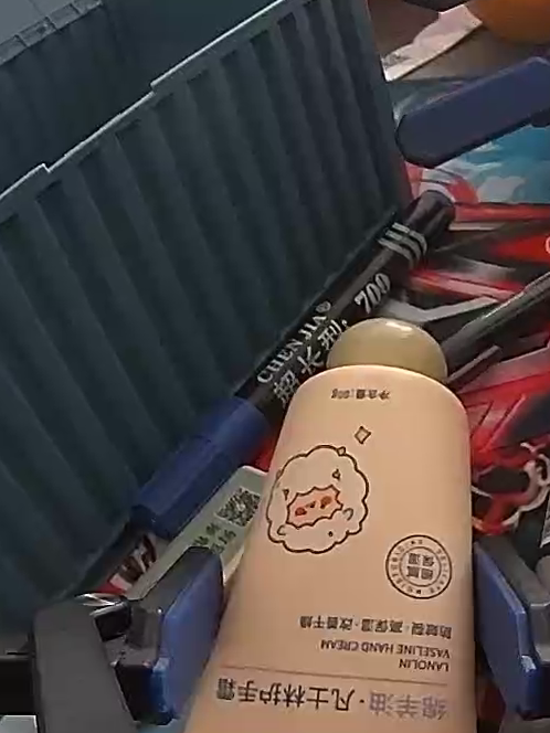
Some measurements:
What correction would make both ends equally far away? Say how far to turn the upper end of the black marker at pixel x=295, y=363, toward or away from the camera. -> turn it toward the camera by 35°
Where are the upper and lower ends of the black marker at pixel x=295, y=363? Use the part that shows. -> x=446, y=196 and x=145, y=530
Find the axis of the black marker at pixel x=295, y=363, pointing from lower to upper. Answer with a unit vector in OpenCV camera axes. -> x=0.58, y=-0.63, z=0.51
